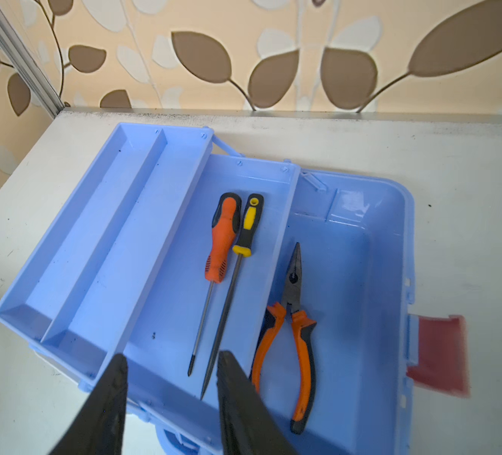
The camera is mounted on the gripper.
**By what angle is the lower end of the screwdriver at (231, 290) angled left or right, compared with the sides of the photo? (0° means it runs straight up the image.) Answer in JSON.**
{"direction": "left", "degrees": 15}

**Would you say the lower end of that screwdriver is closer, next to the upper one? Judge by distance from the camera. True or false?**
True.

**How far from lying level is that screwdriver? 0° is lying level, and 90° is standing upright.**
5 deg.

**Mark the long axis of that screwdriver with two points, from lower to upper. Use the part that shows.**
(201, 400) and (258, 193)

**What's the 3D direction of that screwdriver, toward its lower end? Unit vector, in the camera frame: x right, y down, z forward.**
[-0.25, 0.88, -0.40]

